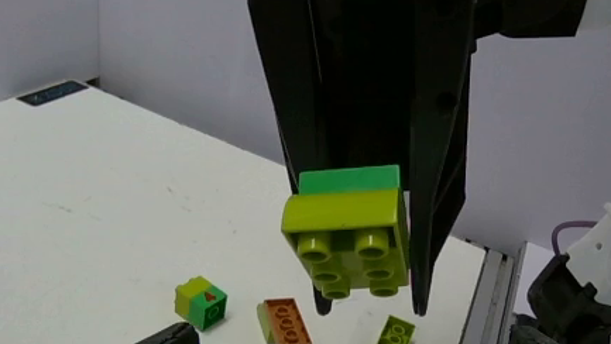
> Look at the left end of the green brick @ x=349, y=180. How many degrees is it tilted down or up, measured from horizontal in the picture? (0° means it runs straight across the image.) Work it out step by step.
Ends: left x=299, y=183; right x=399, y=176
Result: Down by 4 degrees.
